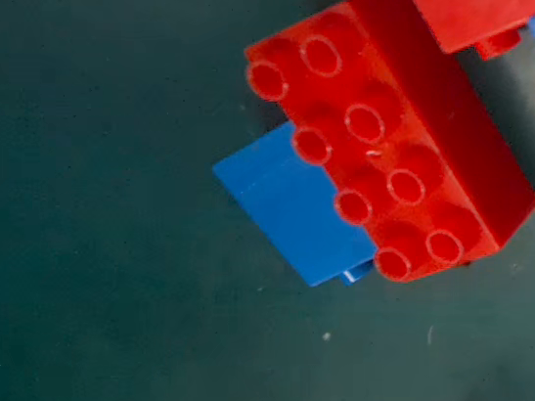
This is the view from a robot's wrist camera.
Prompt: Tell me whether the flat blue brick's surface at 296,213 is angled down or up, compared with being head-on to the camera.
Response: down

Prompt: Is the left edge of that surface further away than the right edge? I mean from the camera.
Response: yes

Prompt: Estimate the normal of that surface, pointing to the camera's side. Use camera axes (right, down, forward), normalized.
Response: x=-0.66, y=0.49, z=-0.57

